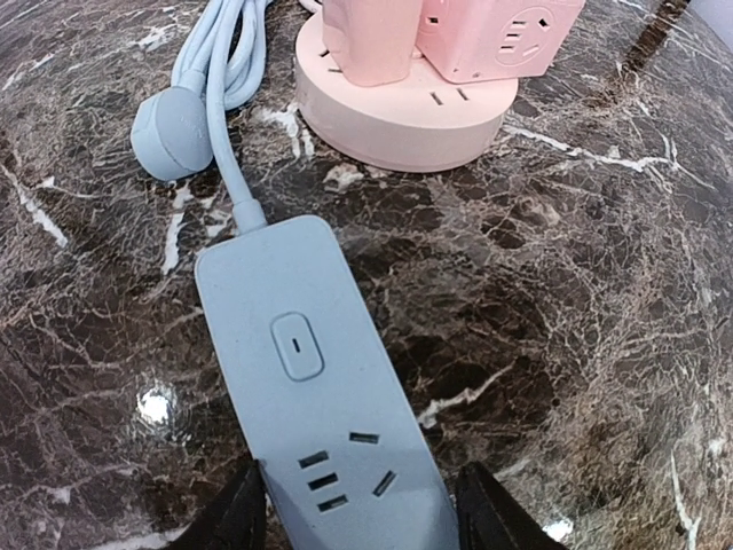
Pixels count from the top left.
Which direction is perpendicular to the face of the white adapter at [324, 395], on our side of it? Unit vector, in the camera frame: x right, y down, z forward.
(0.09, -0.36, -0.93)

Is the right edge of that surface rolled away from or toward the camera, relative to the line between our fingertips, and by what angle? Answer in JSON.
{"direction": "away", "degrees": 5}

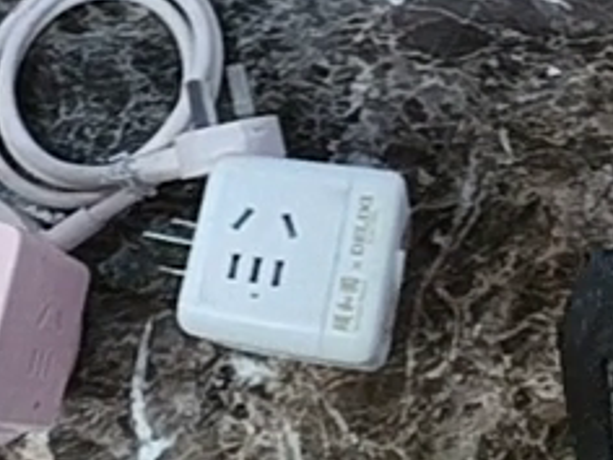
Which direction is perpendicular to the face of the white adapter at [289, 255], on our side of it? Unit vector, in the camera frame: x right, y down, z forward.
(-0.15, -0.22, -0.96)

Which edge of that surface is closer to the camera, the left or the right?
the right edge

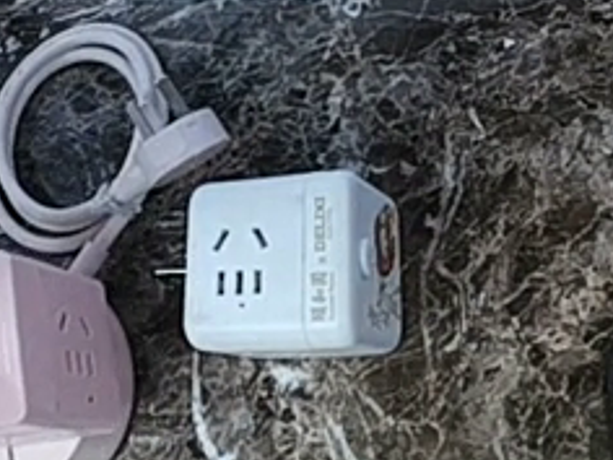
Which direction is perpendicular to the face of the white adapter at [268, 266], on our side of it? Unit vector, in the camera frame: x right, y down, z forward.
(-0.39, -0.20, -0.90)

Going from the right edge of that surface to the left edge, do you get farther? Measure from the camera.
yep

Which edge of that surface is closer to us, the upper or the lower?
the lower edge

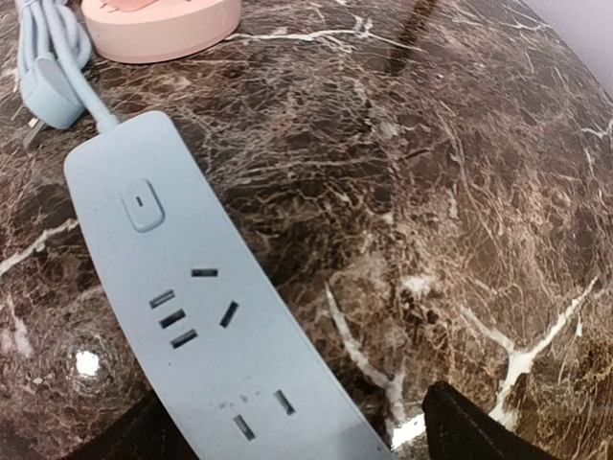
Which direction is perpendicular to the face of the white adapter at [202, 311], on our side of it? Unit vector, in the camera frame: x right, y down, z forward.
(0.18, -0.40, -0.90)

